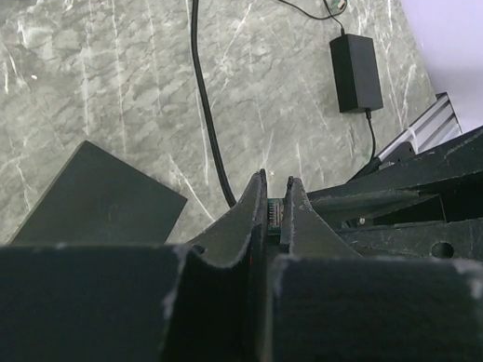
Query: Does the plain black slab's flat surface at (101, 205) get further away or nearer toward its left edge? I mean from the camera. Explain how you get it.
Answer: Normal (right, down, forward): [0.53, -0.03, -0.85]
Result: Nearer
